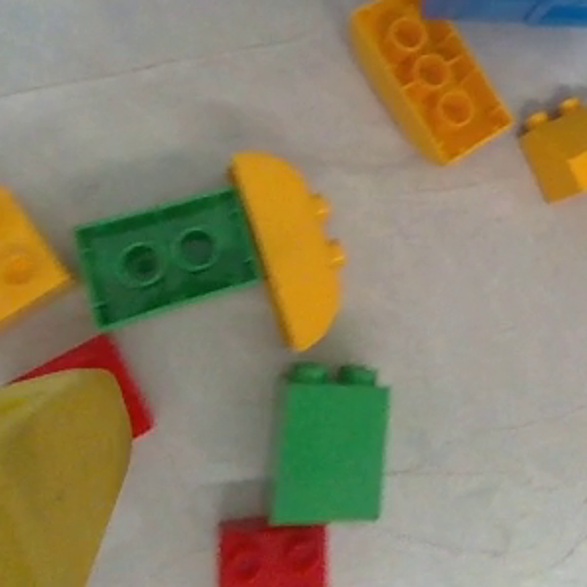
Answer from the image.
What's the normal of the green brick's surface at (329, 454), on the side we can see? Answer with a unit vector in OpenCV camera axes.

(0.09, -0.02, -1.00)

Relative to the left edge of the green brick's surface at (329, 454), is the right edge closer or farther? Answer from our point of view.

farther

